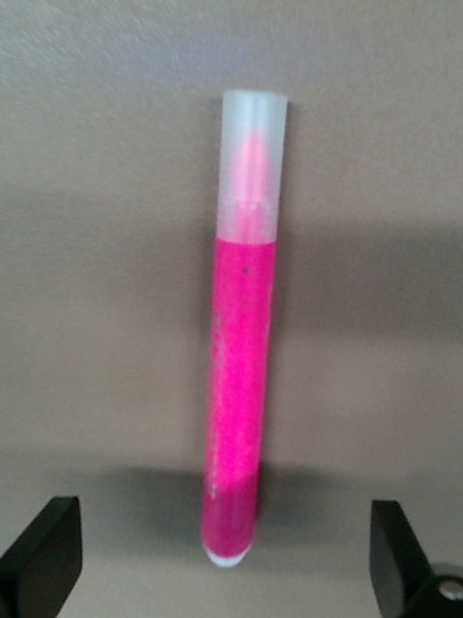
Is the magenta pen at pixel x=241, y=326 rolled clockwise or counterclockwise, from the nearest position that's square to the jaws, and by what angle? 5° clockwise
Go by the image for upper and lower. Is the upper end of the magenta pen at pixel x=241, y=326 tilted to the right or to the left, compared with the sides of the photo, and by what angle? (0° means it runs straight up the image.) 4° to the right
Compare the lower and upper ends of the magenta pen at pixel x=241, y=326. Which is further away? the lower end
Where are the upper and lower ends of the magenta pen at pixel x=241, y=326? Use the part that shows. x=258, y=91 and x=224, y=566
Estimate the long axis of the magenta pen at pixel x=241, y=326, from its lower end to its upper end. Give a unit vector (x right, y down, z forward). (0.07, -0.97, -0.25)
